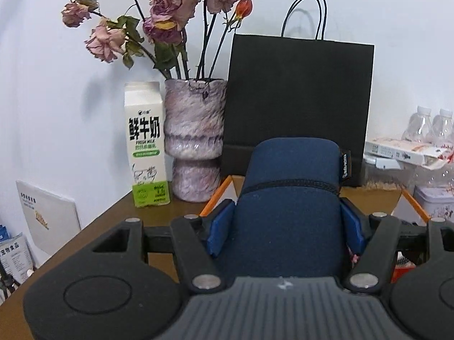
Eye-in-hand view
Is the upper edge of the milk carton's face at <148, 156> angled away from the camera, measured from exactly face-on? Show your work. Normal (right, down, forward): x=0.36, y=0.31, z=-0.88
Result: no
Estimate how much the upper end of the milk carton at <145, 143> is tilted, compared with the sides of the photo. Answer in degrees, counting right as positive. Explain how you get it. Ends: upper <143, 81>; lower <152, 205>
Result: -5
